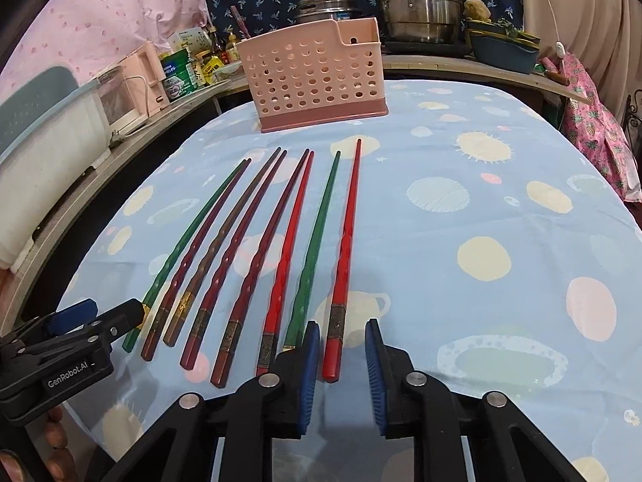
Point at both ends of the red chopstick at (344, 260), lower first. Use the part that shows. (329, 382) and (359, 138)
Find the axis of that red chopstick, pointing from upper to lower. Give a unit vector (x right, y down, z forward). x=-0.15, y=0.72, z=-0.67
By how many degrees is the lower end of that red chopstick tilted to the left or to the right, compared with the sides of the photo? 7° left.
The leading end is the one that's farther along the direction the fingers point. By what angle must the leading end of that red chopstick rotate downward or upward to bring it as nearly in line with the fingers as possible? Turn it 37° down.
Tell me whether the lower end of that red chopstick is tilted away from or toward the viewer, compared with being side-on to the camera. Toward.
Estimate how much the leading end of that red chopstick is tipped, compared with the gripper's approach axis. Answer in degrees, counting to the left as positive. -7
